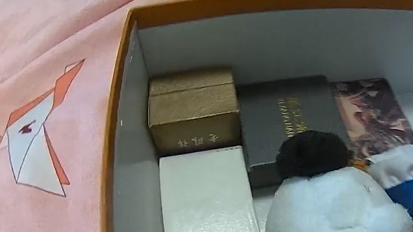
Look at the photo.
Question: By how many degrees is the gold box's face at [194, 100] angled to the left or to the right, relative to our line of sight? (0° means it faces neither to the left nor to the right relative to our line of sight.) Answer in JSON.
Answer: {"direction": "left", "degrees": 8}

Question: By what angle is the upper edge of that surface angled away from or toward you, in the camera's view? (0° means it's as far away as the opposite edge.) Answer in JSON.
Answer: {"direction": "away", "degrees": 40}

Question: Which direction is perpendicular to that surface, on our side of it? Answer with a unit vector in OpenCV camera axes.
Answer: [-0.08, -0.60, -0.79]

